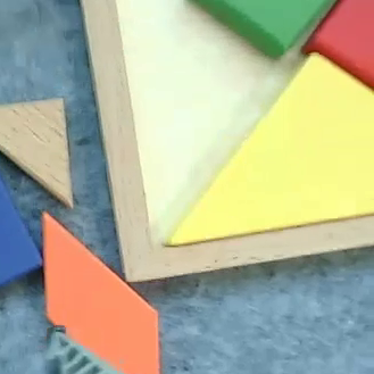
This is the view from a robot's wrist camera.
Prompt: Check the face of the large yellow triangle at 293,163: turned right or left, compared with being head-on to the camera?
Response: right

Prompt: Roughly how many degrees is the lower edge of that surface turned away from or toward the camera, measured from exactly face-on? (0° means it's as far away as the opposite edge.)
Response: 7° toward

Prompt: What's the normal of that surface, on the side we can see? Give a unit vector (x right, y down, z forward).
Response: [0.18, -0.08, -0.98]

